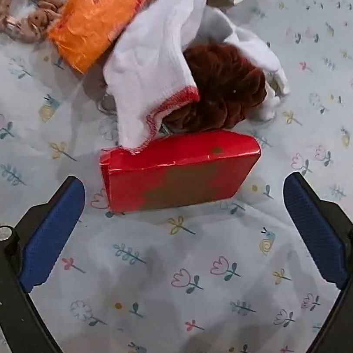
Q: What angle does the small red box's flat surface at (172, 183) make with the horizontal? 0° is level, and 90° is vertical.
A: 60°
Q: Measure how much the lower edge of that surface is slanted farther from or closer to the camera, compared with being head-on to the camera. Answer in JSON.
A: {"direction": "farther", "degrees": 56}
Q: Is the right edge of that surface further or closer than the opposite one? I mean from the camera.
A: further
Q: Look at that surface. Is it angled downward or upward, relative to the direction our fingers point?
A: down
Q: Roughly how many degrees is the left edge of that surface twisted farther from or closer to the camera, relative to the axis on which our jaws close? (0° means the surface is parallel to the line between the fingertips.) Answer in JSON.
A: {"direction": "closer", "degrees": 13}
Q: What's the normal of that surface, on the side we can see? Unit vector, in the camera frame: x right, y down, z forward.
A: x=0.21, y=0.80, z=-0.57
